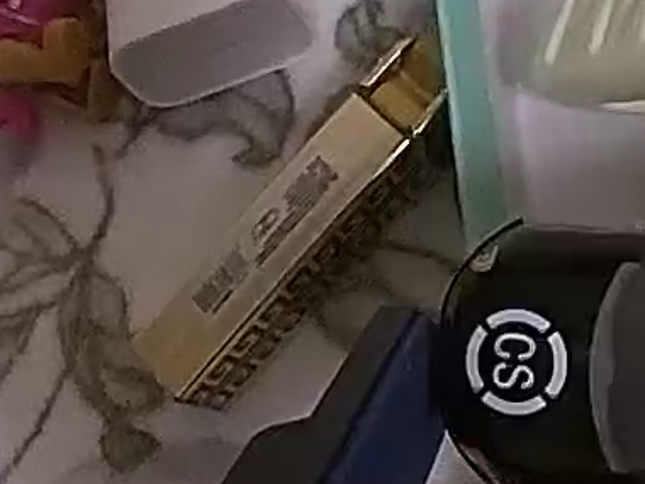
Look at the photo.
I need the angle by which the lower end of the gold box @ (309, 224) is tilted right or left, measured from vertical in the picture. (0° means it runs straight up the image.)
39 degrees left.

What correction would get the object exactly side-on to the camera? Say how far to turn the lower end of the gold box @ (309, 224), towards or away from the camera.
Turn it 3 degrees towards the camera.

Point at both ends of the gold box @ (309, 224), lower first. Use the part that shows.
(170, 400) and (454, 52)

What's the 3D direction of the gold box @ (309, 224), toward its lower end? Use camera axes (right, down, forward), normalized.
(-0.64, 0.76, 0.05)

